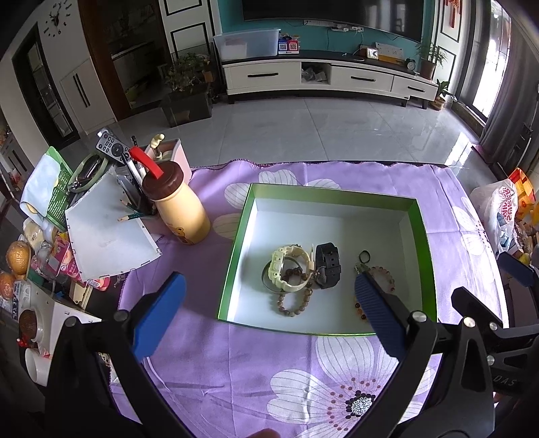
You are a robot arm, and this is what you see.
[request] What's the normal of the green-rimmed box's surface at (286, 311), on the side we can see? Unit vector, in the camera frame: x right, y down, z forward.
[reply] (-0.07, -0.55, -0.83)
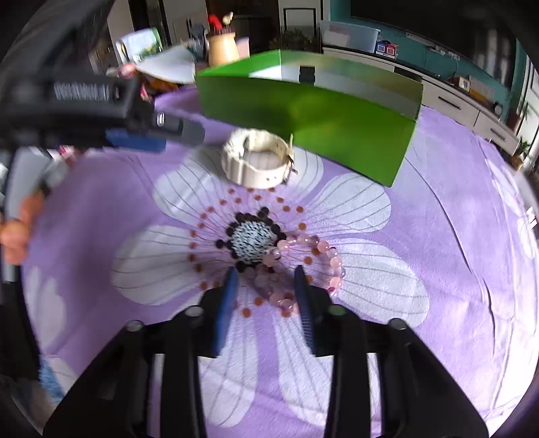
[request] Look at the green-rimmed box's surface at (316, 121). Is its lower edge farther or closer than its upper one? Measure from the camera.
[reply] farther
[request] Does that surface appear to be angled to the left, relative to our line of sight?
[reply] yes
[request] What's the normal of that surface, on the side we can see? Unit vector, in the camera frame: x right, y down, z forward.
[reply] (-0.61, 0.67, -0.42)
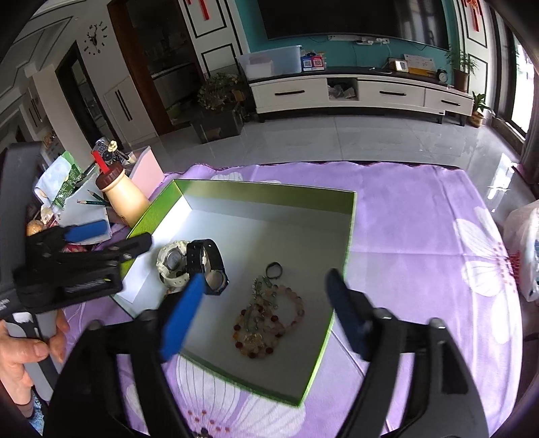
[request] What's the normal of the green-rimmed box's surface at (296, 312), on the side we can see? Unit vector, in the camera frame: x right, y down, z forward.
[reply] (-0.21, -0.65, -0.72)
